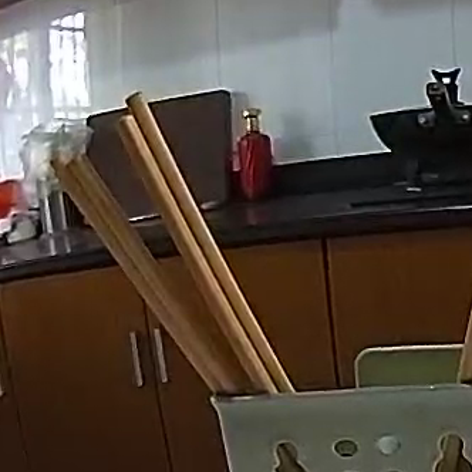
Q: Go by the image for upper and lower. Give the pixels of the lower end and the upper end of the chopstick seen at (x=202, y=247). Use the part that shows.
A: (x=283, y=396) and (x=127, y=96)
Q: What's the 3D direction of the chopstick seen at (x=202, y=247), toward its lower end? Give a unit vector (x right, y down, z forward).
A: [0.45, 0.85, 0.28]
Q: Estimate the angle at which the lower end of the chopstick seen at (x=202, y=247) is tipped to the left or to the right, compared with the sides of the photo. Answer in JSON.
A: {"direction": "right", "degrees": 27}
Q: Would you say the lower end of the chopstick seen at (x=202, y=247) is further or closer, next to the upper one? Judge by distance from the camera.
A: further
